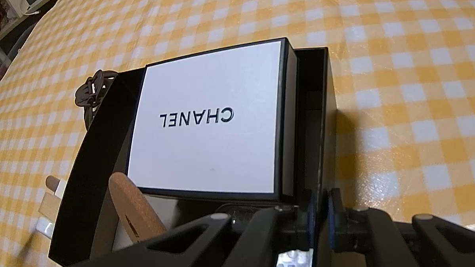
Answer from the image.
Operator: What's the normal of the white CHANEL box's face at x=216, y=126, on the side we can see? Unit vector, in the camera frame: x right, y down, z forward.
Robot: [-0.46, -0.28, -0.84]
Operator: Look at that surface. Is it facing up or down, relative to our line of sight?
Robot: up
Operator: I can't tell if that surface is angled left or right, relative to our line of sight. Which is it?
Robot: left
